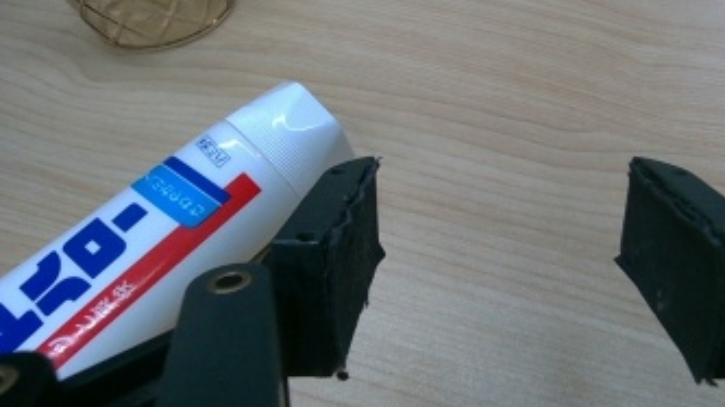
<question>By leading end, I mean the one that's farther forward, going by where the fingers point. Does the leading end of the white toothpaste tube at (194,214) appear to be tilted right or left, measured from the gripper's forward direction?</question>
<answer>Right.</answer>
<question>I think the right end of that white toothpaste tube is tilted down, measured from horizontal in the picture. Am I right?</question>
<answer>No.</answer>
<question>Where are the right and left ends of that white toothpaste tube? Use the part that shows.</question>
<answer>(325,108) and (10,360)</answer>
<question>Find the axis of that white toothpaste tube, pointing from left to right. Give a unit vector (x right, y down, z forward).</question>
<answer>[0.73, -0.67, 0.13]</answer>
